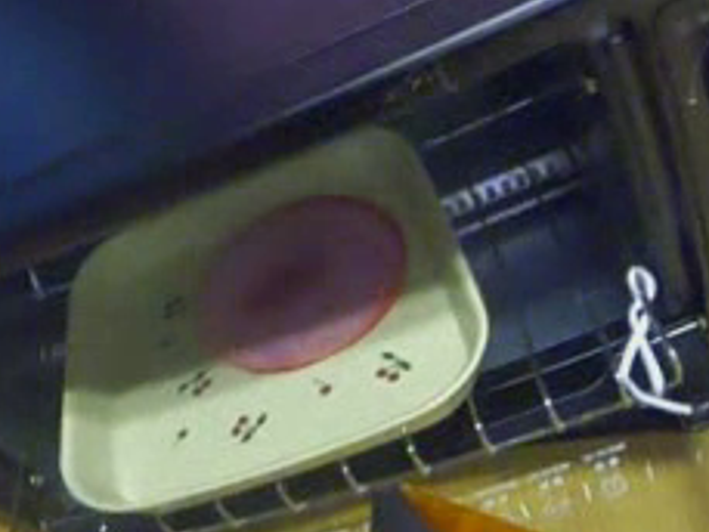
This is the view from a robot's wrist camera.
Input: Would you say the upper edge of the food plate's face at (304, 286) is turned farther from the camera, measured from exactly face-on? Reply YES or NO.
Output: YES
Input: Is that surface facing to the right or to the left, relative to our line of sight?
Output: to the left
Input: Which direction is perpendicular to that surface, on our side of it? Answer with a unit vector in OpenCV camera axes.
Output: x=-0.36, y=-0.56, z=-0.75
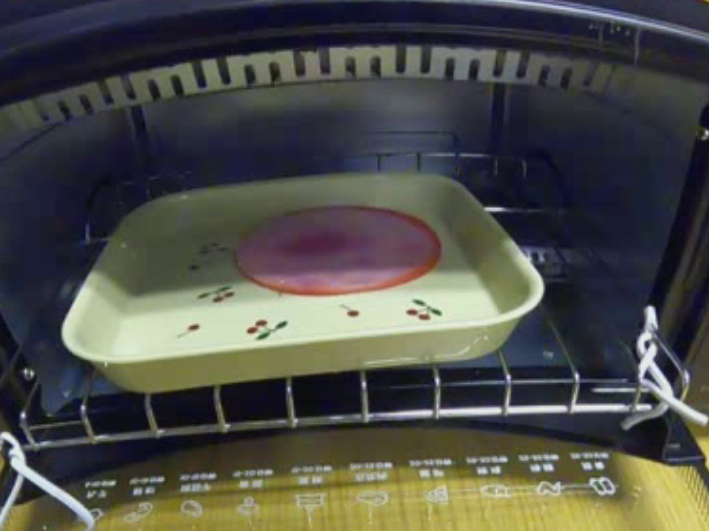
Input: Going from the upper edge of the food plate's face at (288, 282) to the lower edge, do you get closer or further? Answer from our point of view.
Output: closer
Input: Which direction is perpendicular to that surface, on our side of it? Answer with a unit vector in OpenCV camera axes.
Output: x=-0.02, y=-0.85, z=-0.53
